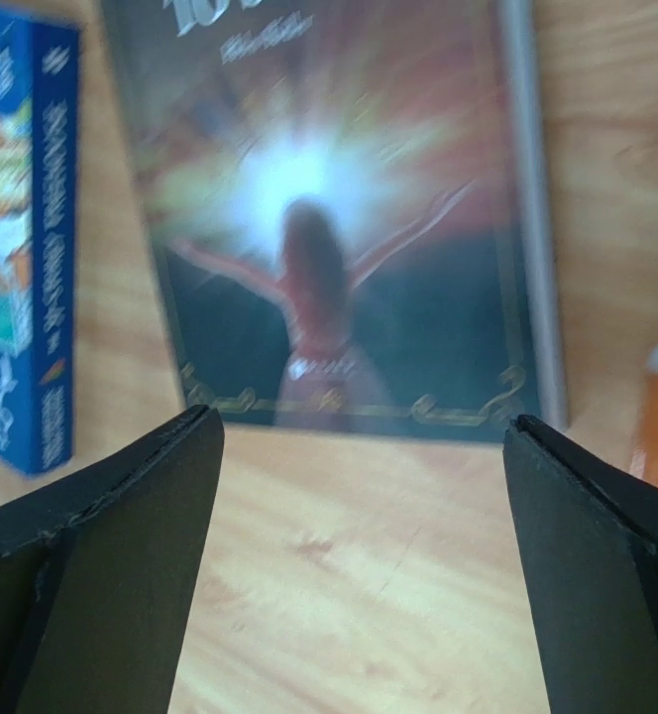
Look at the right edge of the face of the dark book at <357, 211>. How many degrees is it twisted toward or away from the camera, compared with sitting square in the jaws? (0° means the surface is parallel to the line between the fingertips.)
Toward by 32 degrees
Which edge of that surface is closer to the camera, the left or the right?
Right
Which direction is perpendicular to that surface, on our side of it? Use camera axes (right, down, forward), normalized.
[-0.57, 0.27, -0.78]
